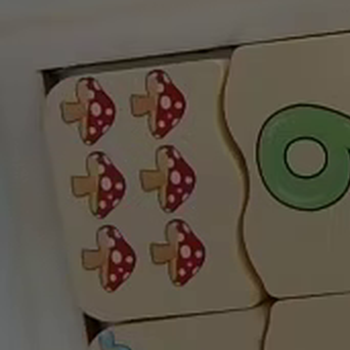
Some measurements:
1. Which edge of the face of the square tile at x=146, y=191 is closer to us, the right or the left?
Right
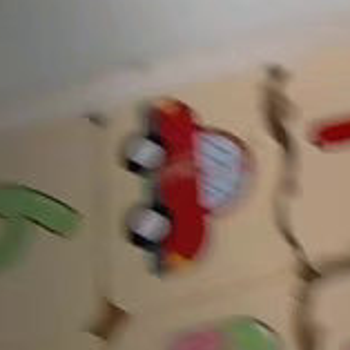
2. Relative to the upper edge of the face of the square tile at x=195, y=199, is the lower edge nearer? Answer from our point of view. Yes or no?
Yes
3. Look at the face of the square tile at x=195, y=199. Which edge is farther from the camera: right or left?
Left
